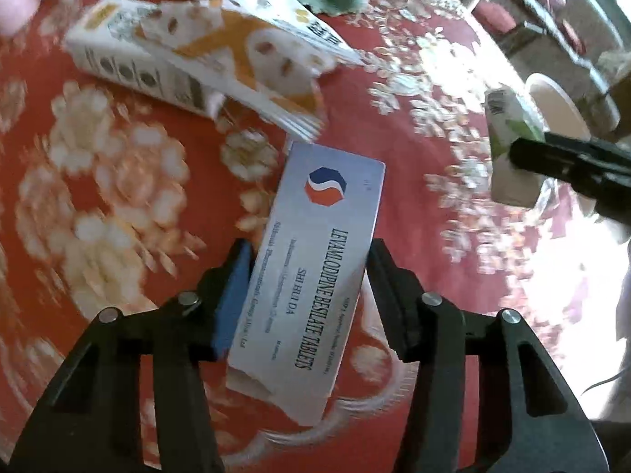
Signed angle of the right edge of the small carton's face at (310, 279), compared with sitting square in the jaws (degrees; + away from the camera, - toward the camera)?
0
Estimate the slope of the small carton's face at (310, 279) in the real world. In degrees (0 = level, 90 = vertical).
12°
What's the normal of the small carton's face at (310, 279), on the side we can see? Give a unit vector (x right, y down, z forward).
(0.03, -0.21, -0.98)
